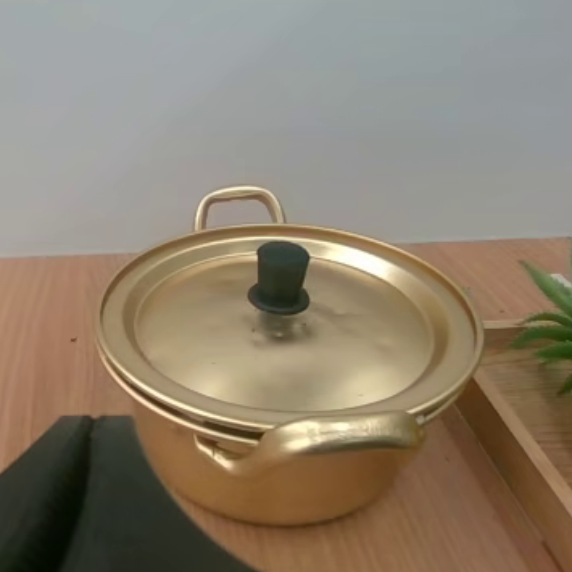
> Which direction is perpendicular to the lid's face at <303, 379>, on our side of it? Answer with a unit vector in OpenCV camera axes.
[0.06, -0.87, -0.49]
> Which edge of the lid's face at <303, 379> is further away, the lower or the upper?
Upper.
